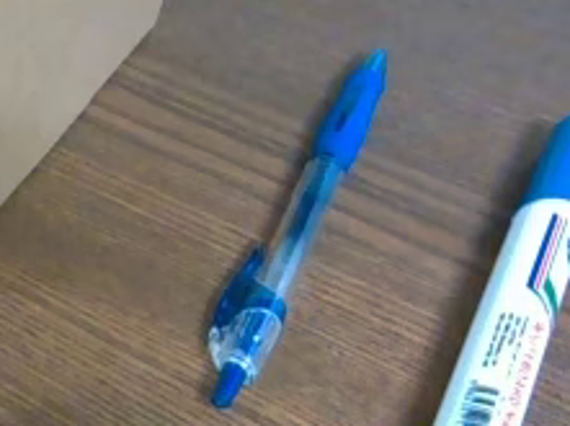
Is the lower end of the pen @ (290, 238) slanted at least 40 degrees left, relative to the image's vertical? no
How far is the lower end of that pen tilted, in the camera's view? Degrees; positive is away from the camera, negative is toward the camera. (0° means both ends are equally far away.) -47
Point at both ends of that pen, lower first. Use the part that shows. (208, 402) and (385, 50)
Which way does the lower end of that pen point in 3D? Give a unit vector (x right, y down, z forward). x=-0.27, y=0.64, z=-0.72
